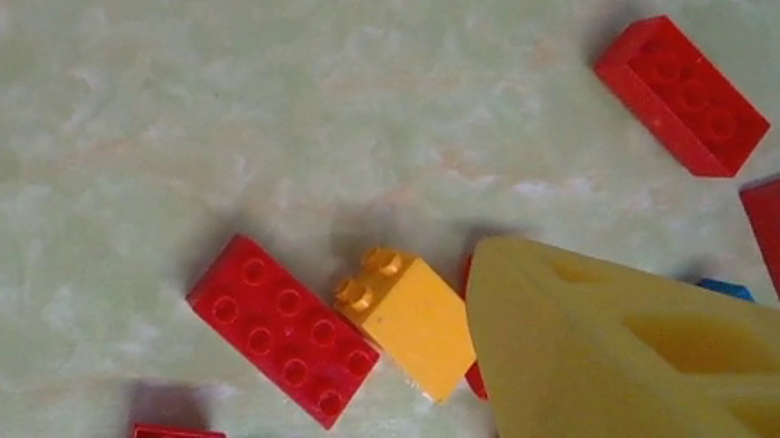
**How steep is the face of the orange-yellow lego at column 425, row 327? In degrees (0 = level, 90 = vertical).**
2 degrees

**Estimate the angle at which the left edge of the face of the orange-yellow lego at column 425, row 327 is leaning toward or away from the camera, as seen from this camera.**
Toward by 24 degrees

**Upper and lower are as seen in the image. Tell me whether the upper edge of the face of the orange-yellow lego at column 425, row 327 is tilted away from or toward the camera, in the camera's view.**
Toward

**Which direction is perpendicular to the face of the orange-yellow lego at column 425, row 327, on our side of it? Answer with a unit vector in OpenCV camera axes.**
x=0.37, y=0.08, z=-0.92

